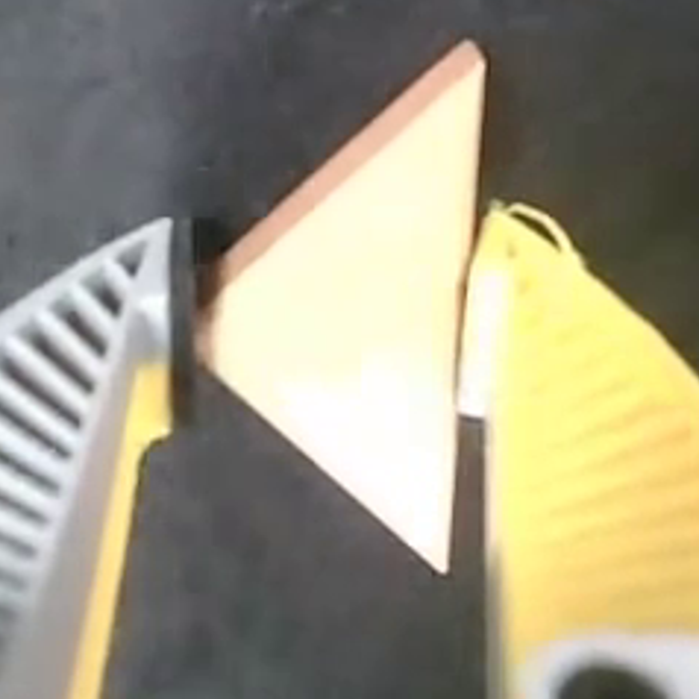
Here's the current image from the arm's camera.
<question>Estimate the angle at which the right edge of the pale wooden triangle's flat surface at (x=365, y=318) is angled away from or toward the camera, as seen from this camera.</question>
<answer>3 degrees away from the camera</answer>
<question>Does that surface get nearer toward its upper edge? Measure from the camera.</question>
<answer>yes</answer>
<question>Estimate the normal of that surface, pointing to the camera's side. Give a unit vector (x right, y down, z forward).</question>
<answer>x=0.04, y=0.54, z=-0.84</answer>
